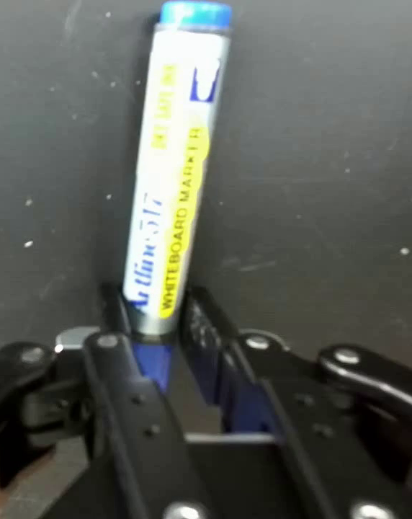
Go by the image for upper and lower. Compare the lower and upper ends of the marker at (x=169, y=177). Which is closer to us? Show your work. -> Ends: upper (x=193, y=0); lower (x=148, y=336)
Axis, lower to upper (right, down, forward): [0.15, -0.92, -0.35]
Result: The upper end.
